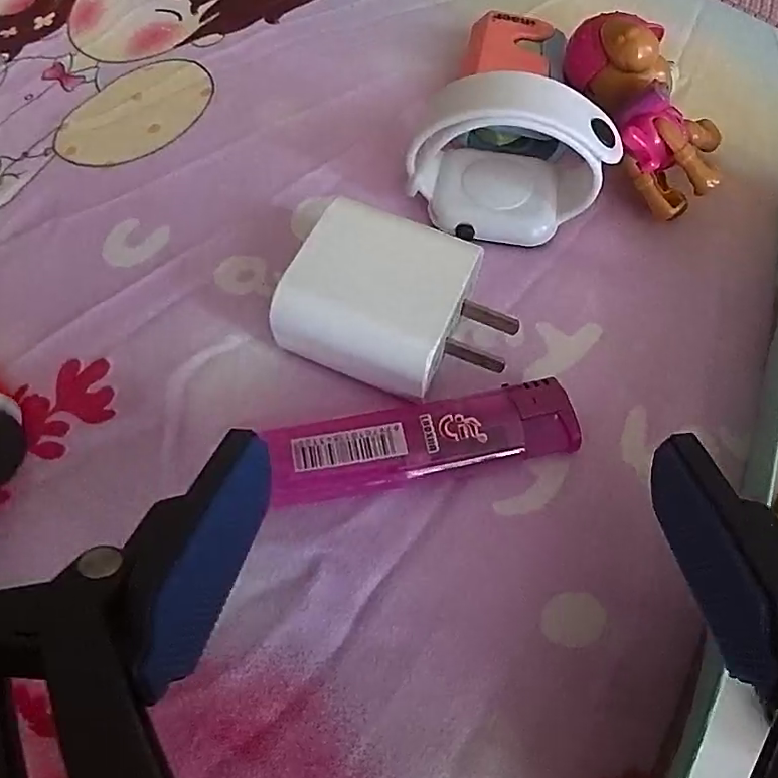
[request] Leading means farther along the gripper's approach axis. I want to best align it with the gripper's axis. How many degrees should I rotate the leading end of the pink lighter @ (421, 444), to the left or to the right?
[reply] Turn it to the left by 75°
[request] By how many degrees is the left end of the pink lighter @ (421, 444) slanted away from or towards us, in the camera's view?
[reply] Towards us by 7°
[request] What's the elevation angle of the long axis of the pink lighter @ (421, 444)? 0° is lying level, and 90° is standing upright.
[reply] 0°
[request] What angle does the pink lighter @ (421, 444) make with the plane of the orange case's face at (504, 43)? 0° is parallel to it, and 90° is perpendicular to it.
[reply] 4°
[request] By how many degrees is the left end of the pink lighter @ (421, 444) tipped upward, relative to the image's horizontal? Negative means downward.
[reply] -13
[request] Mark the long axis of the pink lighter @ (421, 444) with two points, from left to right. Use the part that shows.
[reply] (264, 475) and (576, 405)
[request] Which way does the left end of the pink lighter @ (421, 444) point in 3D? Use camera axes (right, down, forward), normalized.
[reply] (-0.98, 0.21, -0.08)
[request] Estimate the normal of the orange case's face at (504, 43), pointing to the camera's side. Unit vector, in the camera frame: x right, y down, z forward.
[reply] (0.06, -0.40, -0.91)
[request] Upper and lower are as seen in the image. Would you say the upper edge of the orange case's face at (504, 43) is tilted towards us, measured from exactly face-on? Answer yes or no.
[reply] No
